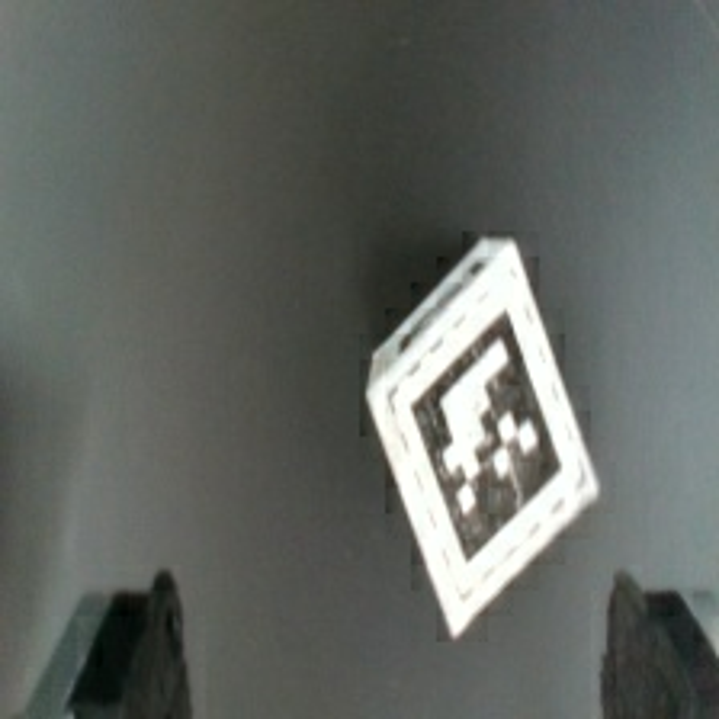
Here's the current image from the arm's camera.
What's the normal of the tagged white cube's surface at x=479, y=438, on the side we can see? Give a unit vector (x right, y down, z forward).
x=-0.10, y=0.13, z=-0.99
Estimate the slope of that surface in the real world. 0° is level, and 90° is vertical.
2°
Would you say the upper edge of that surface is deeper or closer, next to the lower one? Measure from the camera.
closer
